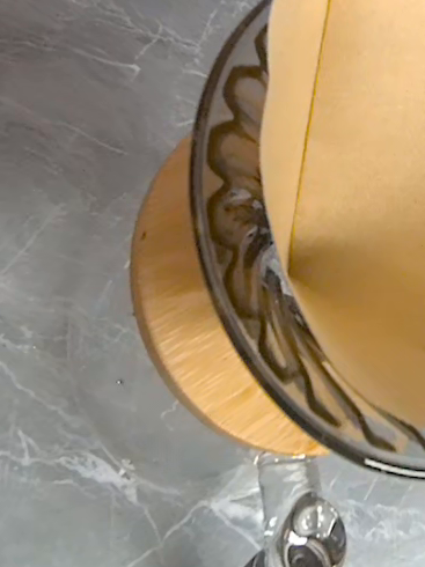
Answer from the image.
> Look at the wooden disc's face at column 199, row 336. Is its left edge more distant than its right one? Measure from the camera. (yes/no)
No.
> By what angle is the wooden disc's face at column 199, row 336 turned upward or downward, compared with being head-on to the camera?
5° up.
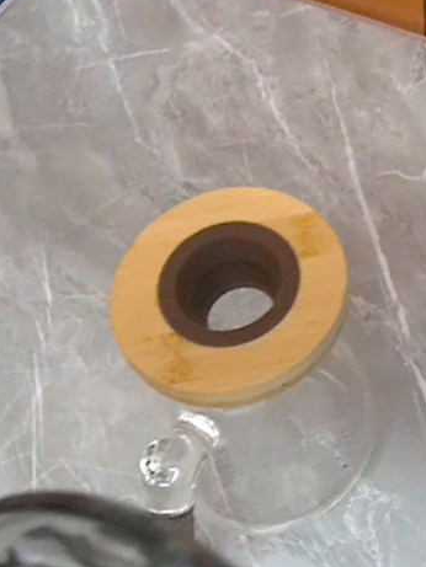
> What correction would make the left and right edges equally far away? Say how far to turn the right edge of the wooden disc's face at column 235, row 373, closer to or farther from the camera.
Turn it 15° farther from the camera.
